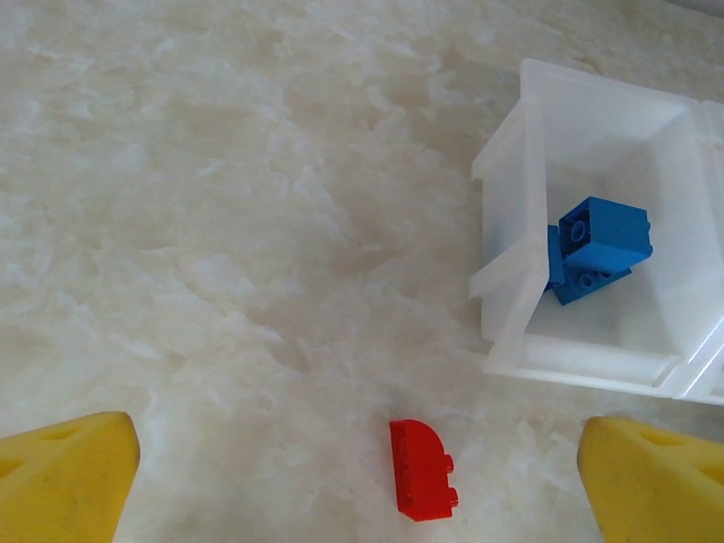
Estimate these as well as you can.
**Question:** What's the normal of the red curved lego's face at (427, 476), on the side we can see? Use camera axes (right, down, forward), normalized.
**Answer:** x=0.12, y=-0.34, z=-0.93

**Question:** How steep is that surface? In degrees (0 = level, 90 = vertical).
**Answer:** 4°

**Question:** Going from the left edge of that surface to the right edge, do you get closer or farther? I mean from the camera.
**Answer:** Farther

